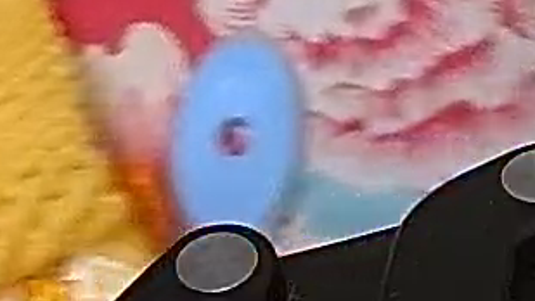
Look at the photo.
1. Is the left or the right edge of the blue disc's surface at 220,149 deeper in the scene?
Left.
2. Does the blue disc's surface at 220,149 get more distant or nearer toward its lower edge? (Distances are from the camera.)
Nearer.
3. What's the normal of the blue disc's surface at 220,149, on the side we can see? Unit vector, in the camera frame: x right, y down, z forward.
x=-0.20, y=-0.36, z=-0.91
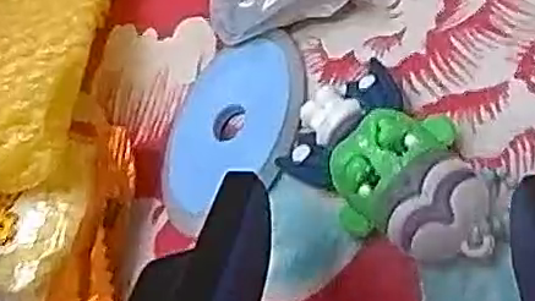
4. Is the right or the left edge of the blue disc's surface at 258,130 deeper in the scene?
Left.
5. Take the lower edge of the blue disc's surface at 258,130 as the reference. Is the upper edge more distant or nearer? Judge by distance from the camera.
More distant.
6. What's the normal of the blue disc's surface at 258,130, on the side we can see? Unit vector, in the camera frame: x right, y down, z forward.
x=-0.36, y=-0.43, z=-0.83
